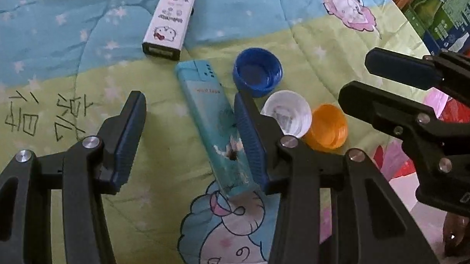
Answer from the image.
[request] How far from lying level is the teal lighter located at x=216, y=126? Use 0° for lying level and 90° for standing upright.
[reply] 1°
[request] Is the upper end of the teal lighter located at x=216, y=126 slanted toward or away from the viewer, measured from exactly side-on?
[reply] away
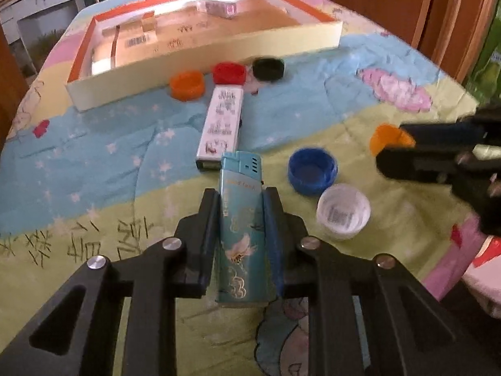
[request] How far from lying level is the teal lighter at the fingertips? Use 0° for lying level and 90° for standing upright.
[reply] 5°
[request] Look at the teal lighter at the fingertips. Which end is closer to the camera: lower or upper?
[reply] lower
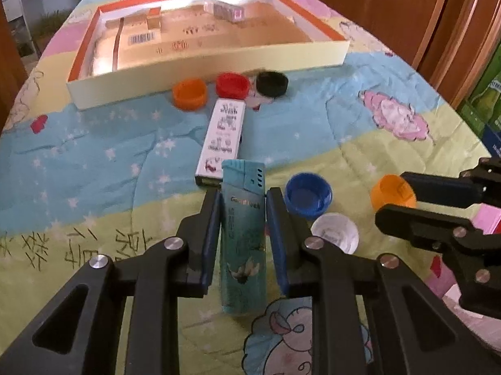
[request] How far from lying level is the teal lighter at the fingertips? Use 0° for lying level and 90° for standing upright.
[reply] 18°
